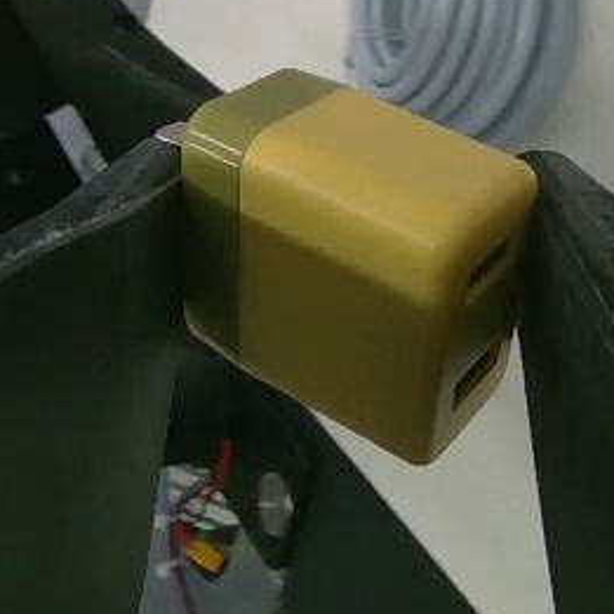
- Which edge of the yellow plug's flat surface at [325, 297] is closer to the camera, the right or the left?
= Right.
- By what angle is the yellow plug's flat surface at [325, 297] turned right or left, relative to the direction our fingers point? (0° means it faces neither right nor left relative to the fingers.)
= 35° left.
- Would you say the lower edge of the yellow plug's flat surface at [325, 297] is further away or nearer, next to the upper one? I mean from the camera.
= Further away.
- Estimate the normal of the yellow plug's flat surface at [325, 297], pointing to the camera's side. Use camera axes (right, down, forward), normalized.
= x=-0.56, y=0.48, z=-0.67
